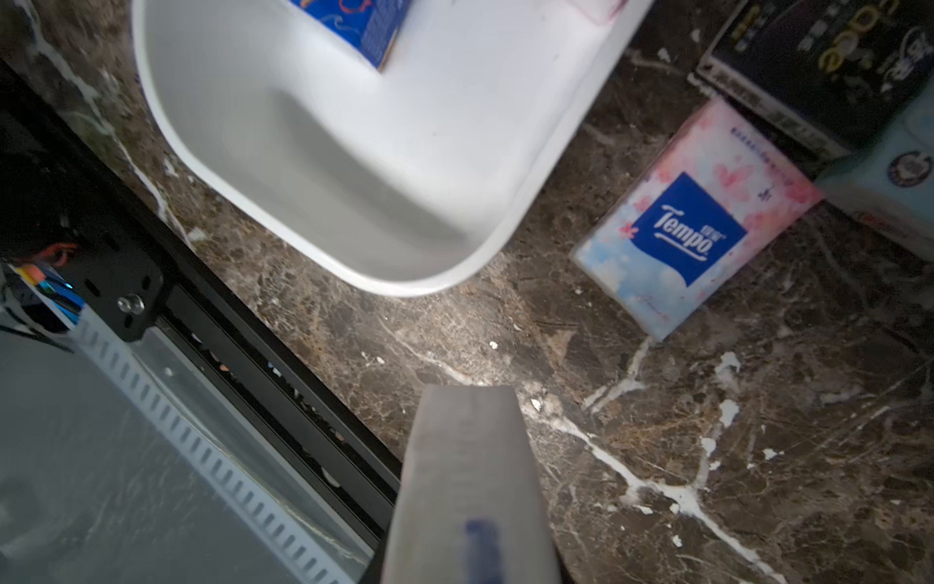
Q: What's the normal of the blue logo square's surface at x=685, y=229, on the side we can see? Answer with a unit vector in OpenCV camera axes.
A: x=-0.19, y=0.18, z=-0.97
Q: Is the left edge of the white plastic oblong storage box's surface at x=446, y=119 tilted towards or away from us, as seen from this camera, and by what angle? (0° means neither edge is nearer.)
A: away by 15°
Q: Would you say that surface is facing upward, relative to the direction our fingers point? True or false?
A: true
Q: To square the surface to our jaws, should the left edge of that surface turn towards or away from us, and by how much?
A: turn it towards us by 11°
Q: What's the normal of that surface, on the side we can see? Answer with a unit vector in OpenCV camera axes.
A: x=-0.19, y=0.20, z=-0.96
